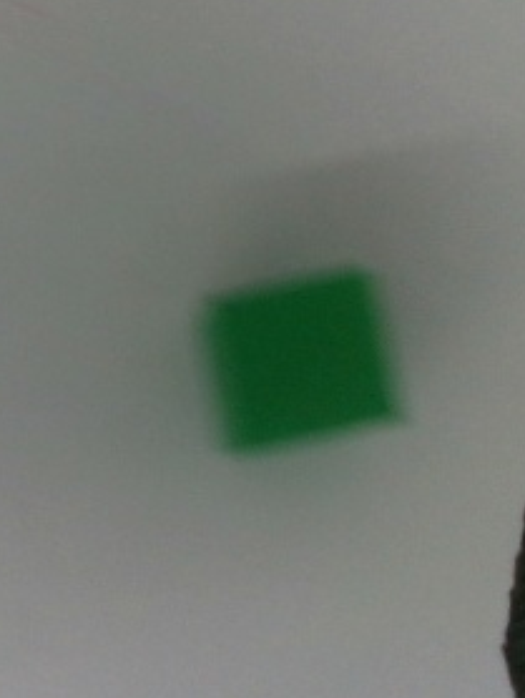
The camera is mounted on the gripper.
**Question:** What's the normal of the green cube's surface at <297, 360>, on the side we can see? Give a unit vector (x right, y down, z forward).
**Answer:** [0.16, -0.12, -0.98]

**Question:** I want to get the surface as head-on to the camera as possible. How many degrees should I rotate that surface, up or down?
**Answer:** Turn it down by 6°.

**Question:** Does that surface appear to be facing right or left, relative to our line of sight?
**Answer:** Right.

